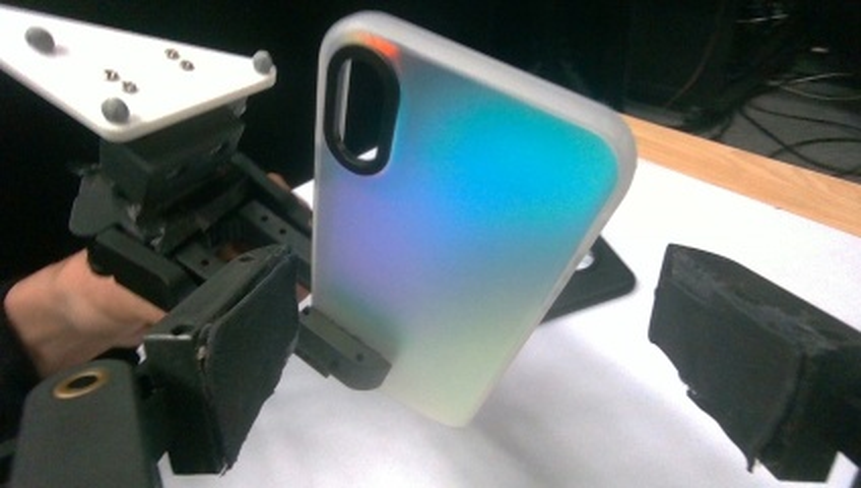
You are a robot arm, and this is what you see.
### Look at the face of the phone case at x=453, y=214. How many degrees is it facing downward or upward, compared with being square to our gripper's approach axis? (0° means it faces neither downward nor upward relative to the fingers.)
21 degrees downward

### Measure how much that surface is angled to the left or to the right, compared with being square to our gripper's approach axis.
25 degrees to the left

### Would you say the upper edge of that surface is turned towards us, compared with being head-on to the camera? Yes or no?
Yes

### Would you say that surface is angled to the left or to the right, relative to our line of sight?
To the left

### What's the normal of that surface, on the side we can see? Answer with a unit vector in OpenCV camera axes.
x=-0.40, y=0.58, z=-0.71

